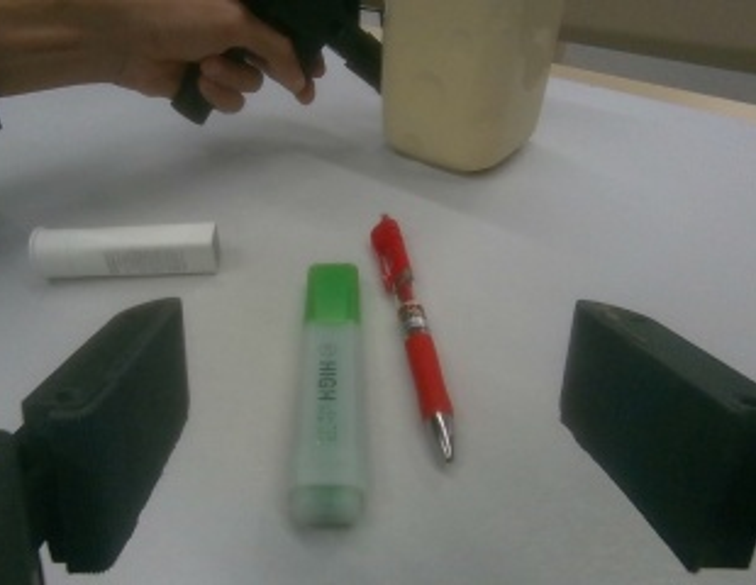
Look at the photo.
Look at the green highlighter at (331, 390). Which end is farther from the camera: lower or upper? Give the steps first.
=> Ends: upper (335, 263); lower (326, 528)
Axis, lower to upper (right, down, forward): x=-0.04, y=-0.65, z=0.76
Result: Upper.
